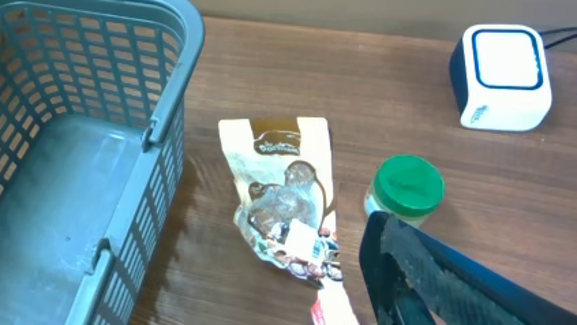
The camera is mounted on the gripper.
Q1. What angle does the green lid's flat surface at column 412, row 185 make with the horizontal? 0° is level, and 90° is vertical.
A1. 3 degrees

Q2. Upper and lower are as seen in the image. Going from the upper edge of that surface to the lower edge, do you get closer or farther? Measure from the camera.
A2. closer

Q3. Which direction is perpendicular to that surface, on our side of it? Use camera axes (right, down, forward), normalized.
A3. [0.05, -0.44, -0.89]

